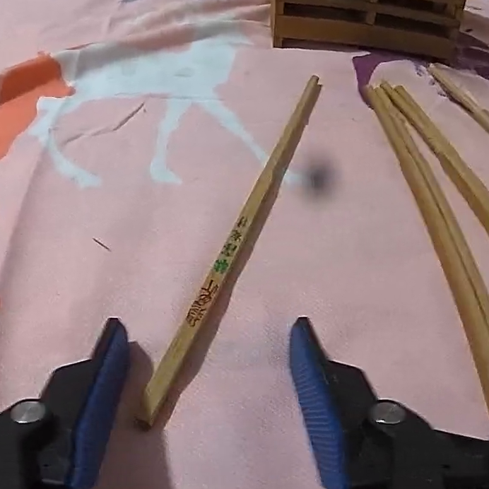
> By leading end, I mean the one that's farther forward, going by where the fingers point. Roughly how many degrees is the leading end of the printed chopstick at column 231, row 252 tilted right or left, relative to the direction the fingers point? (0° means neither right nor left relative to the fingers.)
26° right.
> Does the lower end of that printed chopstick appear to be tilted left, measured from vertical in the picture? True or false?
True.
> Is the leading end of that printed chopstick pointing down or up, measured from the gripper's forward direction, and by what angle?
29° up.
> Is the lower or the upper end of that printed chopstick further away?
Upper.
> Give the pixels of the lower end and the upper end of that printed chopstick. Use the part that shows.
column 138, row 423 and column 320, row 78
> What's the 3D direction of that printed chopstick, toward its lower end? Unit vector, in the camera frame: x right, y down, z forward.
(-0.34, 0.68, -0.65)
